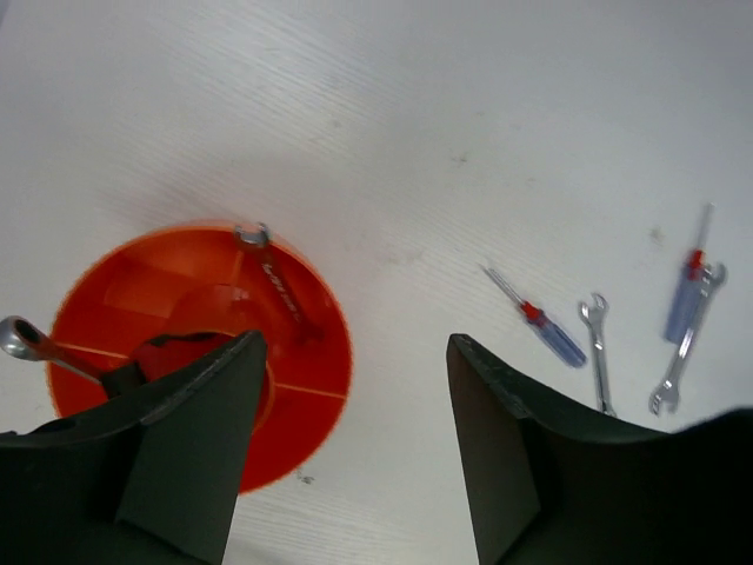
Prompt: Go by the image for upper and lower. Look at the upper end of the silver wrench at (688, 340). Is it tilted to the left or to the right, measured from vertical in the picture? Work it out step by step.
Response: Ends: upper (720, 263); lower (657, 415)
Result: to the right

